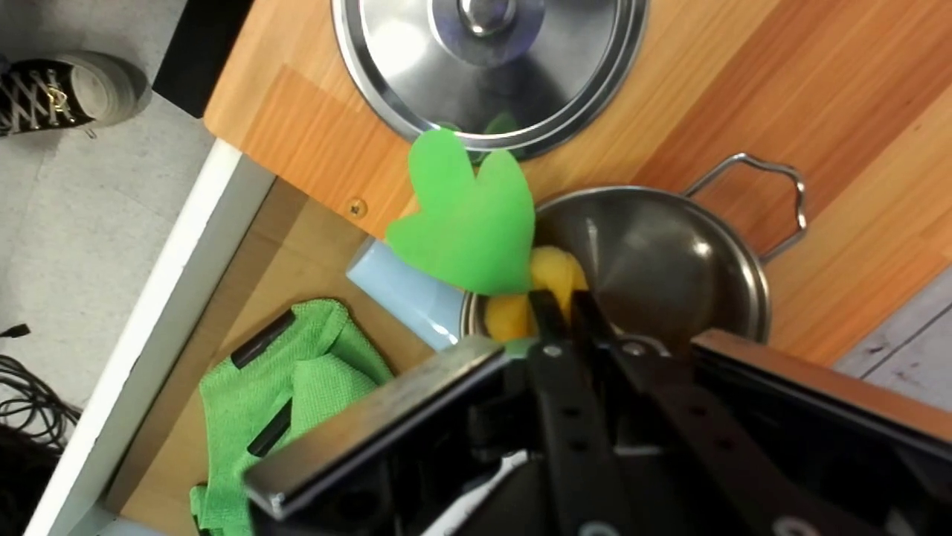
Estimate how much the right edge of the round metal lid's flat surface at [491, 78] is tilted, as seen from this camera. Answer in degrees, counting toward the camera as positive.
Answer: 3
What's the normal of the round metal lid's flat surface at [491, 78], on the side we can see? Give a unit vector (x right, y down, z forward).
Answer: (-0.08, 0.38, -0.92)
